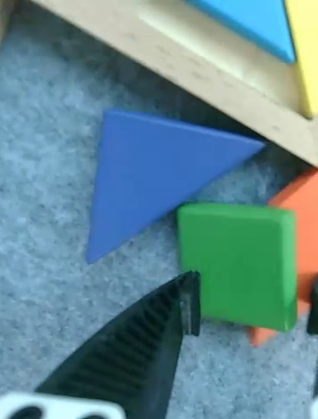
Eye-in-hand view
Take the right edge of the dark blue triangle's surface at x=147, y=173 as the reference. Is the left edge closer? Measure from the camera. No
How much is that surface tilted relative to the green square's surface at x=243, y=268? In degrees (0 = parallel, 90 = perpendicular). 25 degrees
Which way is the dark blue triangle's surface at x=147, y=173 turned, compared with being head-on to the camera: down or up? Down
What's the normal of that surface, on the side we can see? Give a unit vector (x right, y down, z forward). x=-0.20, y=0.25, z=-0.95
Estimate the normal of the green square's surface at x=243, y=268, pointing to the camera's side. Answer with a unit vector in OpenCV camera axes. x=-0.59, y=0.30, z=-0.75
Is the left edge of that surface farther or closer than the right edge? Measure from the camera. Farther
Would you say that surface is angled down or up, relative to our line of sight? Down
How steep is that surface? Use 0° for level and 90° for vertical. 26 degrees
